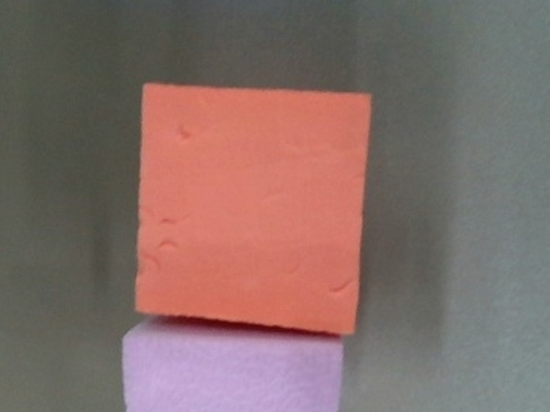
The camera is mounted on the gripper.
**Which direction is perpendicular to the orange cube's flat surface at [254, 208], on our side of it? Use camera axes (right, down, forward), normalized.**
x=-0.16, y=-0.01, z=-0.99

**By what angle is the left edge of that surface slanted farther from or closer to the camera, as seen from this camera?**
12 degrees farther

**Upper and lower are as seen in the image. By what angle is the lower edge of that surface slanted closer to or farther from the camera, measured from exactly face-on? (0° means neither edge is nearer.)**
0 degrees

